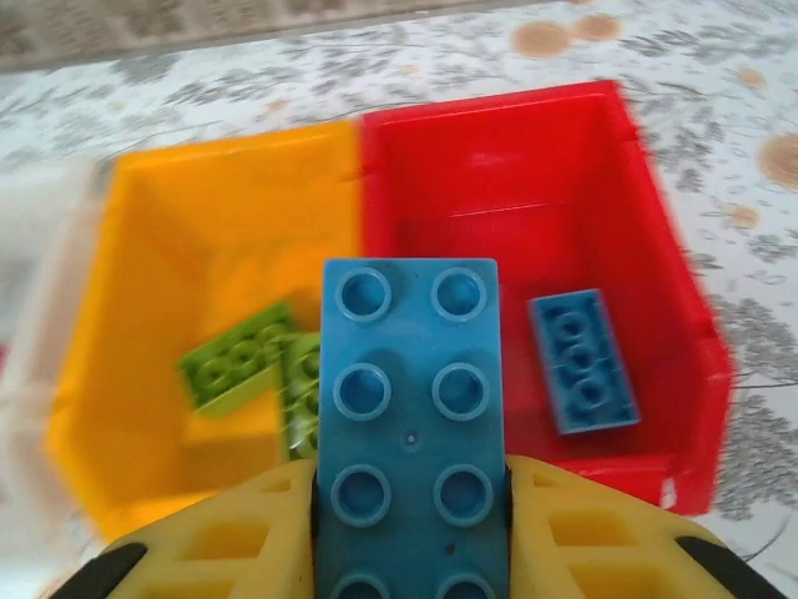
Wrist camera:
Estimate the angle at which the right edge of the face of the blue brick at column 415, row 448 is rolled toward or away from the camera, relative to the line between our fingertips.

toward the camera by 1°

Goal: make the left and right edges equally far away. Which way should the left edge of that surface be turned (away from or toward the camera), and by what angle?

0°

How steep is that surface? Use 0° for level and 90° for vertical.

17°

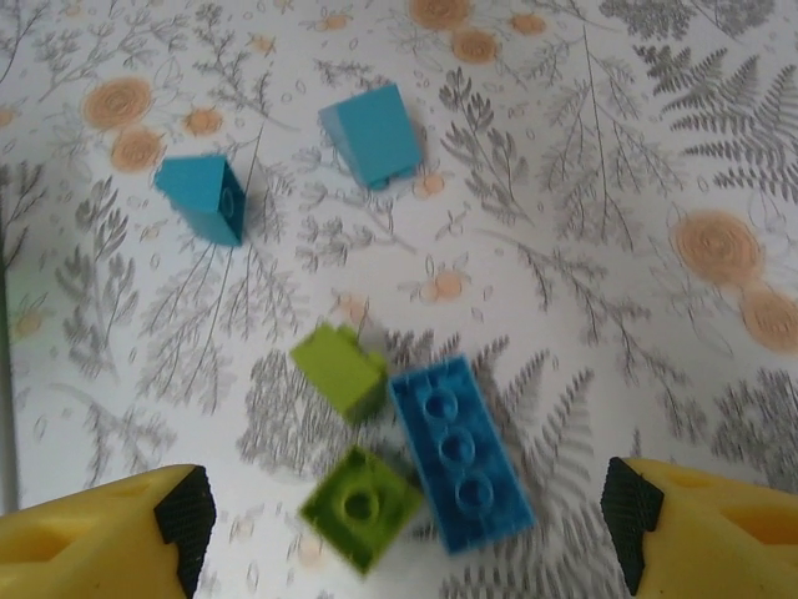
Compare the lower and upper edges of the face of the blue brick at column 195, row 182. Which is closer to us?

the lower edge

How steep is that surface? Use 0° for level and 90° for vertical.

2°

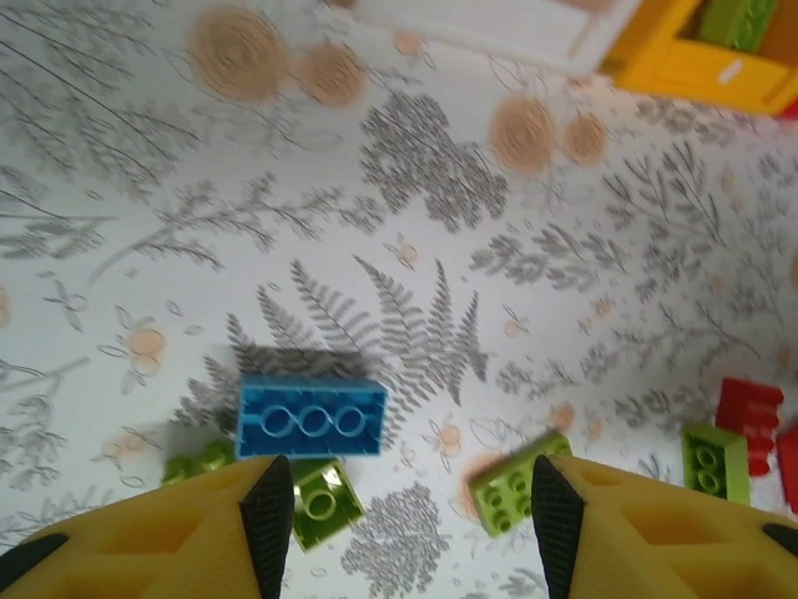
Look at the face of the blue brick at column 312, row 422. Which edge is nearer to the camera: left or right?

the left edge

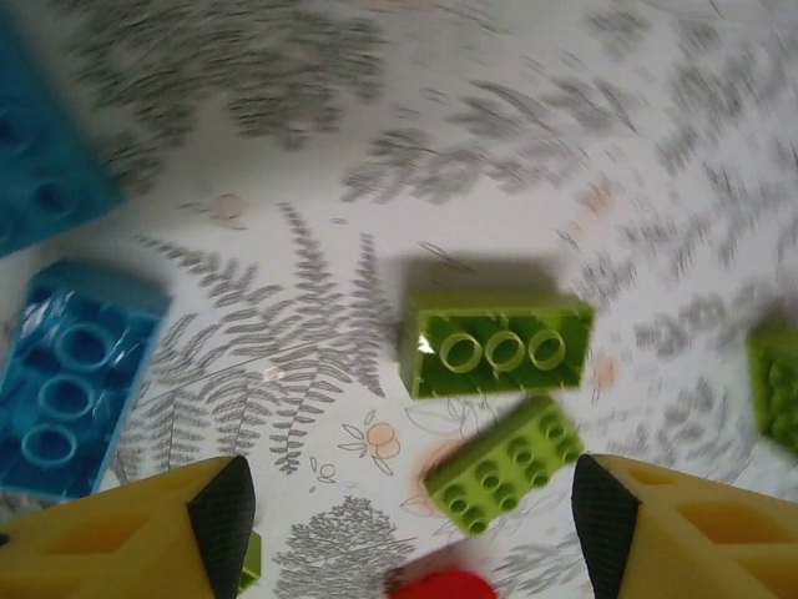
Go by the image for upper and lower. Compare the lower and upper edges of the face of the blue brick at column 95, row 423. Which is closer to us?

the upper edge

